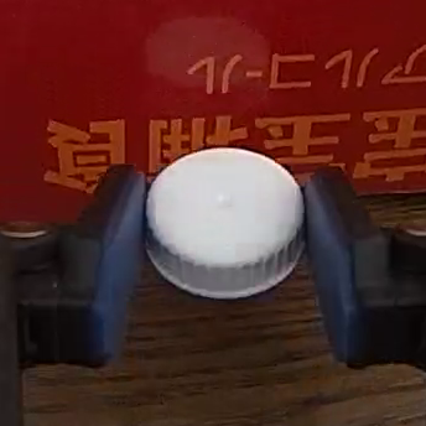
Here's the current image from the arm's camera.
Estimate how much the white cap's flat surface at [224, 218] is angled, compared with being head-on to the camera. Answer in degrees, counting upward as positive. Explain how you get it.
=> Normal (right, down, forward): (-0.02, -0.53, -0.85)
Result: 32
